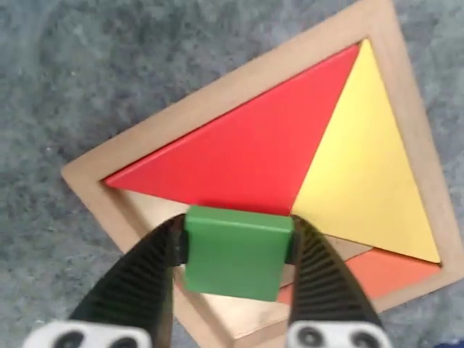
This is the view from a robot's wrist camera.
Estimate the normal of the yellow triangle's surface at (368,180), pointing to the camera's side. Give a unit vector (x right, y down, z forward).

x=0.00, y=0.38, z=-0.92

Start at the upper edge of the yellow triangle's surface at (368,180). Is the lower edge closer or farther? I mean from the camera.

Farther.

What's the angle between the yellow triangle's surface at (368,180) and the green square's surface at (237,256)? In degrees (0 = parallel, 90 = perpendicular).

8 degrees.

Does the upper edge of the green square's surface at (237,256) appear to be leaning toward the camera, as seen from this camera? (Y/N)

Y

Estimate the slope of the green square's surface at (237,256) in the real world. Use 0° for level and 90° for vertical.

10 degrees.

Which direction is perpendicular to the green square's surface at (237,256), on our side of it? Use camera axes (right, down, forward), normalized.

x=-0.10, y=0.47, z=-0.88

